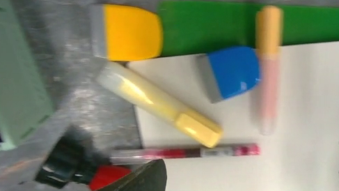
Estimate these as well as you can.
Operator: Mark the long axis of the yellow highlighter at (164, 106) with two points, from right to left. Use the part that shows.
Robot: (219, 139) and (103, 68)
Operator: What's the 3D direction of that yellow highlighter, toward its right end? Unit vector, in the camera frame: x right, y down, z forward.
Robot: (0.84, 0.54, 0.02)
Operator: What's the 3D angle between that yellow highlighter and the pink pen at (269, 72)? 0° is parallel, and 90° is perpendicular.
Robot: 53°
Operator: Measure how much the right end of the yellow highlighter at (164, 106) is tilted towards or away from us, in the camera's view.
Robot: 2° away
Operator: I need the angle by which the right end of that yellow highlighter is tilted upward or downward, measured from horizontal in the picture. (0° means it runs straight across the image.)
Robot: 31° down
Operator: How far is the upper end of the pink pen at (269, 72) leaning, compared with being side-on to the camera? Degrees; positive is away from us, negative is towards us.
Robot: -6
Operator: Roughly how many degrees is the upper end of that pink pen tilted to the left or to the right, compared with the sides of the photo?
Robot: 0°
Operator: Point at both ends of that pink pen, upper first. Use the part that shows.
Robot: (268, 5) and (269, 134)
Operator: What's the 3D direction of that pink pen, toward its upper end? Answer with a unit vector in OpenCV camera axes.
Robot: (-0.08, -0.98, -0.16)
